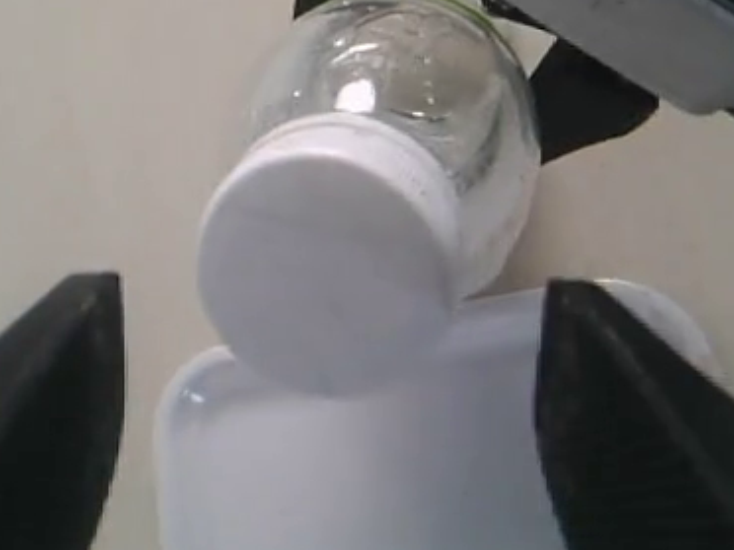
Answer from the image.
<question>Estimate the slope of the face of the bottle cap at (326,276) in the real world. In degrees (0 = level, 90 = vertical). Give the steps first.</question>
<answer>Normal (right, down, forward): [-0.13, 0.42, -0.90]
Up: [-0.22, -0.12, -0.97]
Result: 32°</answer>
